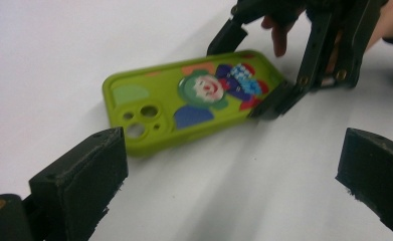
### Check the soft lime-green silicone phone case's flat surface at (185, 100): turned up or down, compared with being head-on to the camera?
Up

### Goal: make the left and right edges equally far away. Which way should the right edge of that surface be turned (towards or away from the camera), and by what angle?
0 deg

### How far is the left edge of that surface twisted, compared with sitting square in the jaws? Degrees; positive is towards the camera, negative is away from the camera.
6

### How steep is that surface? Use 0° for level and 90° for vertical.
3 deg

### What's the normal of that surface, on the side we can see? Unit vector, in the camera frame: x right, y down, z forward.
x=0.04, y=-0.60, z=-0.80

